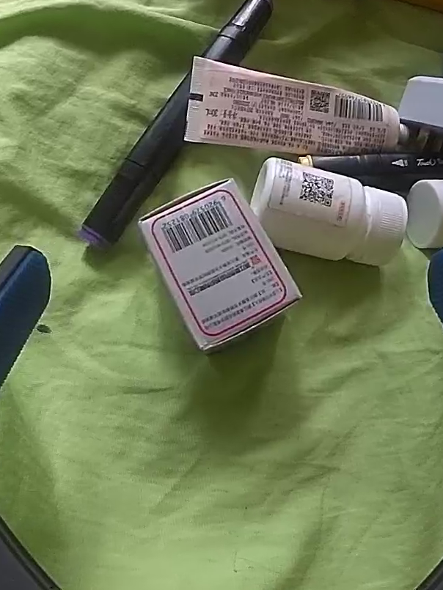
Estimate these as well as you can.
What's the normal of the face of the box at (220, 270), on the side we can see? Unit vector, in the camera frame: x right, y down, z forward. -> (0.01, -0.16, -0.99)
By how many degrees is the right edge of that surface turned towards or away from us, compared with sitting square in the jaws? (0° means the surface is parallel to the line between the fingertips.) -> 2° away from us
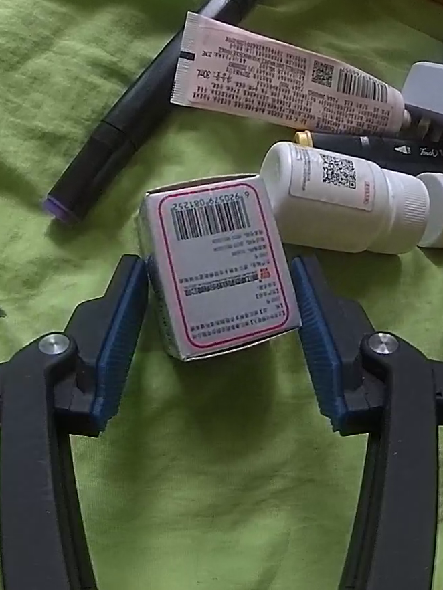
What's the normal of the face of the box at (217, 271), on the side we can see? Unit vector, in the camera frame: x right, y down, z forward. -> (0.17, -0.04, -0.98)
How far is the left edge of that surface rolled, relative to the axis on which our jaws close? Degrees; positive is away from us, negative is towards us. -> -9
